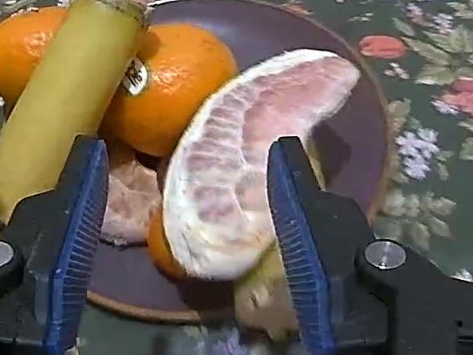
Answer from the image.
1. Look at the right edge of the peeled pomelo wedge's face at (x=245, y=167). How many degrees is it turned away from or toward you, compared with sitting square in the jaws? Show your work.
Normal (right, down, forward): x=-0.12, y=-0.57, z=-0.81
Line between the fingertips: x=0.99, y=-0.01, z=0.10
Result: 11 degrees toward.
